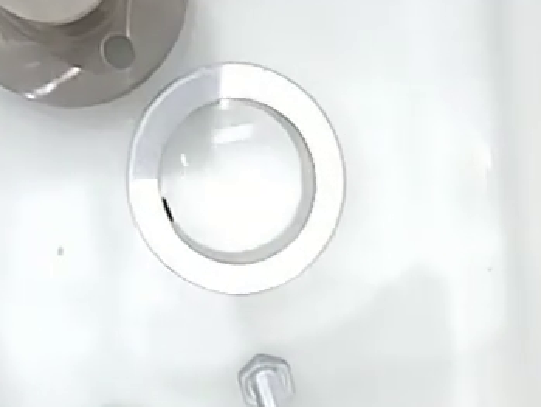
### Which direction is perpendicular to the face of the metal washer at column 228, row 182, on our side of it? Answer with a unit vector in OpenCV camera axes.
(0.09, 0.06, -0.99)

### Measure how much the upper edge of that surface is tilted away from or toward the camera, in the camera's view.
2° toward the camera

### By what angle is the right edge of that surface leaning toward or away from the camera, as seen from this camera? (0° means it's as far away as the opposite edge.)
2° away from the camera

